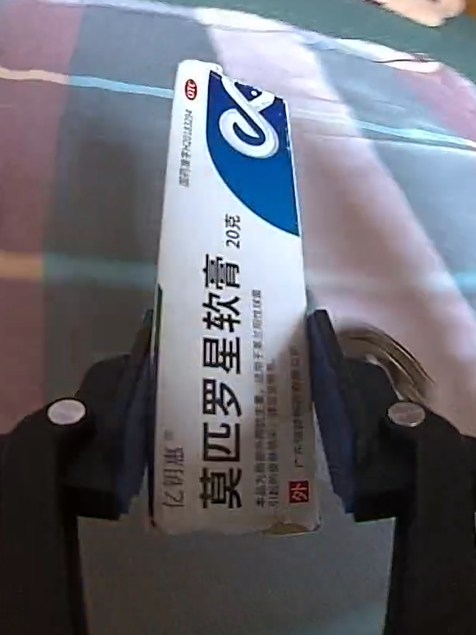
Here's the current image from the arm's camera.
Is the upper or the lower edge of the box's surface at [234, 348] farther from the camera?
Upper.
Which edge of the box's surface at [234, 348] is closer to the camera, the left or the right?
Left.
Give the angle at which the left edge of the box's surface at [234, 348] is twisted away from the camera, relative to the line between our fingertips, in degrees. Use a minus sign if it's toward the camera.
-21
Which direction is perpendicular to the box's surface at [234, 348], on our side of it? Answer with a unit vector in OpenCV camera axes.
(0.37, -0.32, -0.87)
